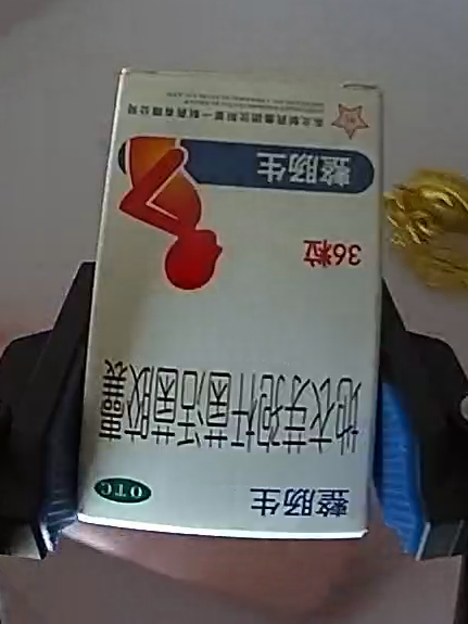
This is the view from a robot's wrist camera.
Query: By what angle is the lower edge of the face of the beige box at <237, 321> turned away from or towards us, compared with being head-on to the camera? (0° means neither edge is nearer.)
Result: 2° towards
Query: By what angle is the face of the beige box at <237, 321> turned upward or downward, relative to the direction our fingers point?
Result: 35° up
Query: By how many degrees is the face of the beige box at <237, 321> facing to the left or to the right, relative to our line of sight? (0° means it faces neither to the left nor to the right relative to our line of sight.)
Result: 1° right
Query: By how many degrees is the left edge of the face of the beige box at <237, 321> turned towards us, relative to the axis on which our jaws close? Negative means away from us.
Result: -1
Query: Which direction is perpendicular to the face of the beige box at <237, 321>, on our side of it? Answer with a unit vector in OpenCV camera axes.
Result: x=0.01, y=-0.04, z=-1.00
